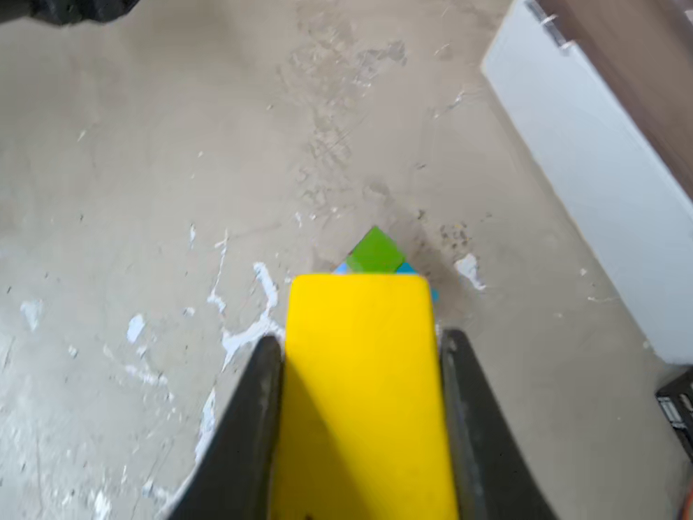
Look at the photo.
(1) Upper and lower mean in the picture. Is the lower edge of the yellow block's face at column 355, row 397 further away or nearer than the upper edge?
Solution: Nearer
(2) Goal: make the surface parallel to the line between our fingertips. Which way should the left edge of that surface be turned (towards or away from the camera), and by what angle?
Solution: Turn it towards the camera by 1 deg
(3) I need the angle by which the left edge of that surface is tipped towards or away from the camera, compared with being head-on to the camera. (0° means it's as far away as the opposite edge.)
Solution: 0 deg
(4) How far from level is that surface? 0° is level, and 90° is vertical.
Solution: 15 deg
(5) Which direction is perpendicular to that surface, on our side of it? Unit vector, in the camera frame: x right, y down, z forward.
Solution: x=-0.02, y=-0.43, z=-0.90
